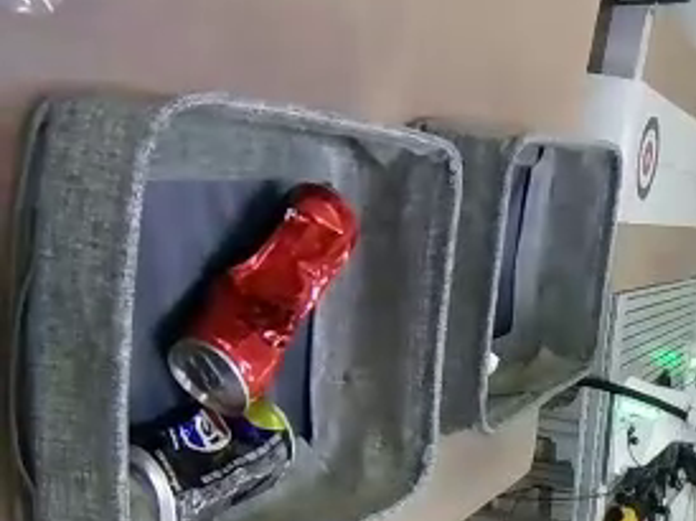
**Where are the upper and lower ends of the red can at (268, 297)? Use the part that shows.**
(345, 200) and (197, 399)

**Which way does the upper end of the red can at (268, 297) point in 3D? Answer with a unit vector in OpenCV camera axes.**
[0.49, -0.64, 0.59]

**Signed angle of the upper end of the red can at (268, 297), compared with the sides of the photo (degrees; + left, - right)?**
-37

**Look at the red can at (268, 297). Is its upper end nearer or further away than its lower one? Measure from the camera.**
further away

